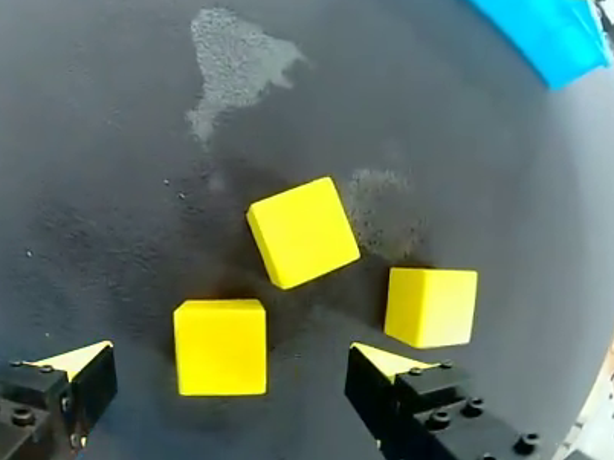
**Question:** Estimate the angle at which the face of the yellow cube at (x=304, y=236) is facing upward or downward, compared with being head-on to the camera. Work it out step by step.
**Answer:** Normal (right, down, forward): x=0.24, y=-0.08, z=-0.97
Result: 3° upward

